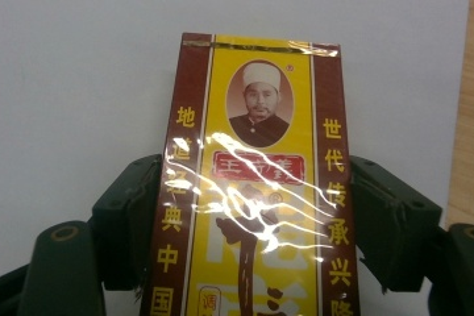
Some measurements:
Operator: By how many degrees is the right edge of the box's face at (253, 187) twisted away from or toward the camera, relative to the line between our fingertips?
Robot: 2° away
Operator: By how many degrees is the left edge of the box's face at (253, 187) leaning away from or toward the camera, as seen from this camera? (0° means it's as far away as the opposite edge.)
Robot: 8° toward
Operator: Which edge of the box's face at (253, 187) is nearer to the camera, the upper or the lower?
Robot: lower
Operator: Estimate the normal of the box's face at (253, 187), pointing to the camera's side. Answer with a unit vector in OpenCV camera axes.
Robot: (0.08, -0.33, -0.94)
